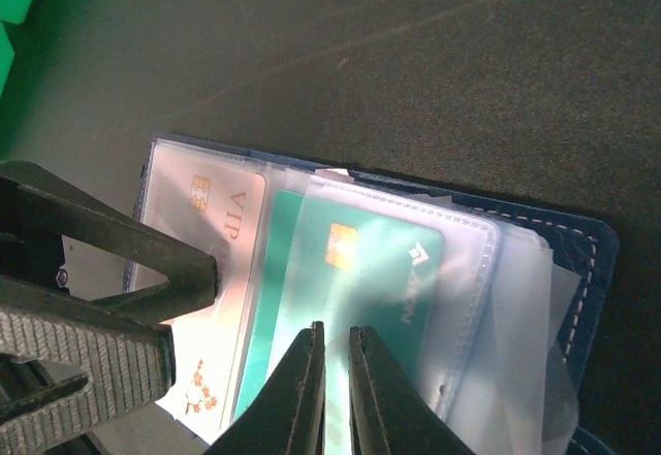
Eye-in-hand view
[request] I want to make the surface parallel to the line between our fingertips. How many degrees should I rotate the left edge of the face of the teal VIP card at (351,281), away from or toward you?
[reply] turn it toward me by 36°
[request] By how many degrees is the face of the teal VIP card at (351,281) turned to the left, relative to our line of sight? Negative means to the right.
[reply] 34
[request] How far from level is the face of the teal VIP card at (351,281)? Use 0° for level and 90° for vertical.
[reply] 2°
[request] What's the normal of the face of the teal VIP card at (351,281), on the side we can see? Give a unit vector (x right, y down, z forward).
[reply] x=-0.60, y=0.01, z=-0.80
